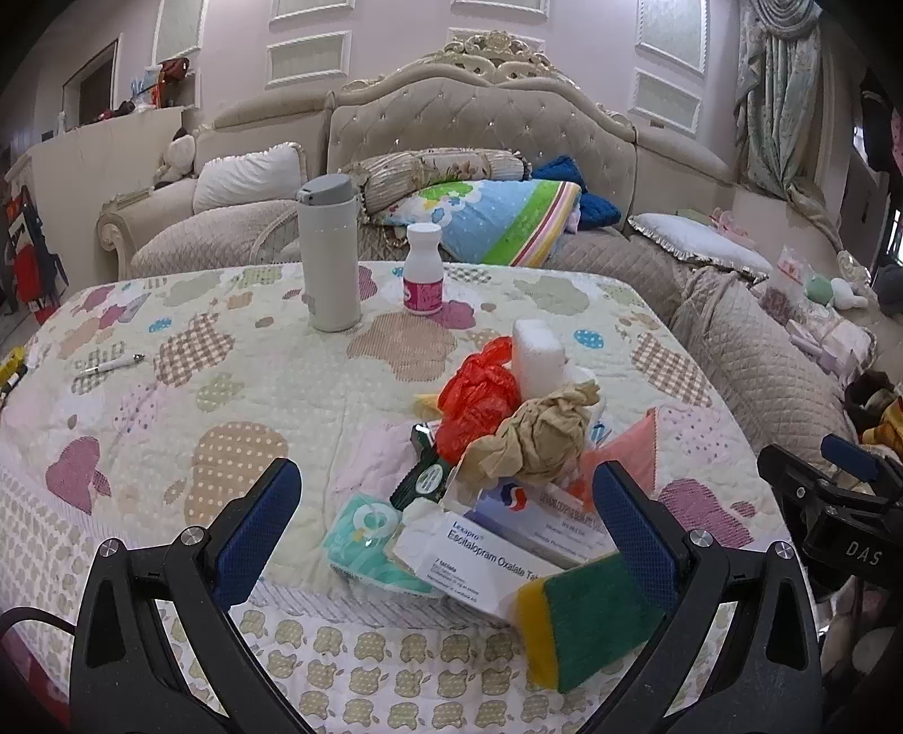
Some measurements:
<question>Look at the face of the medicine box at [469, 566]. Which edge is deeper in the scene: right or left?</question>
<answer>the right edge</answer>
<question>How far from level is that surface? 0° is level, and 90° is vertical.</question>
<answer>20°</answer>
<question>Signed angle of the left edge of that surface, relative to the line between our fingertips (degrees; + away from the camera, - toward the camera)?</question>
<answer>-20</answer>
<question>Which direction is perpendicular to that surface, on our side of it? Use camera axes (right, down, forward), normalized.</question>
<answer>(0.36, -0.58, -0.73)</answer>
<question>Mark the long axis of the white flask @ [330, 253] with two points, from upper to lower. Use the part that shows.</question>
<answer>[327, 174] and [337, 332]</answer>
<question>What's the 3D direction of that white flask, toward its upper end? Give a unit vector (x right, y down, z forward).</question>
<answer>(0.10, -0.75, -0.65)</answer>
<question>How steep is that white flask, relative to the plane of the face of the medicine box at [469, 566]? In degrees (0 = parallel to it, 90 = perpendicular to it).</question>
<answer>72°</answer>
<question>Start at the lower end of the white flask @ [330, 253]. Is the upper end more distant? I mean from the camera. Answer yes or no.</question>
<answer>no</answer>
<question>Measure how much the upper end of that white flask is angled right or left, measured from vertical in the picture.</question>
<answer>4° left</answer>
